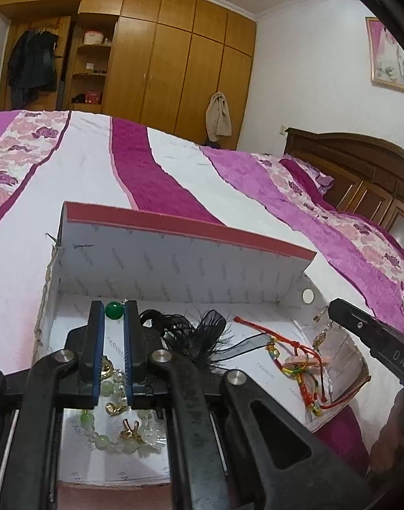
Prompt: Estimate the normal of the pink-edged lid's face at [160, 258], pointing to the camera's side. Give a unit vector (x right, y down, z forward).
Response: [0.35, 0.59, -0.73]

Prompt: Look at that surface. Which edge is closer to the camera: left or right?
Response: left

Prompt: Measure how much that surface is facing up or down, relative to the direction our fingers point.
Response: 20° down

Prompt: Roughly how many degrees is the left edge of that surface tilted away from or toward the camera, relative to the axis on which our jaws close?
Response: 3° toward

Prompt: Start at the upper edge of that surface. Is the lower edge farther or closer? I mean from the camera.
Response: farther

